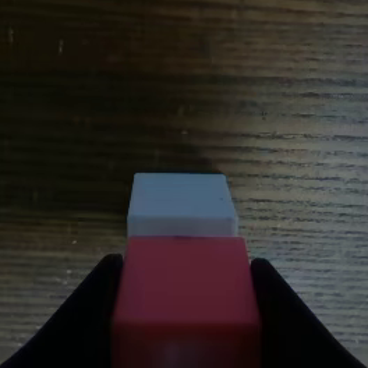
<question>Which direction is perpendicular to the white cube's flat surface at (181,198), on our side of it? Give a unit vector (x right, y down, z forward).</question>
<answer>[0.04, -0.89, -0.45]</answer>
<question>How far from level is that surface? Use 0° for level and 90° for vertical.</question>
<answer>86°</answer>
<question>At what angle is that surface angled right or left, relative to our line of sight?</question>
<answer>5° right</answer>
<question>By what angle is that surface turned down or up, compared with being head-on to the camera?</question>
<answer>61° up</answer>
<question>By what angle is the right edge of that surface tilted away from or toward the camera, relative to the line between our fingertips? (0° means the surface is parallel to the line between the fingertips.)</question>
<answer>1° away from the camera</answer>
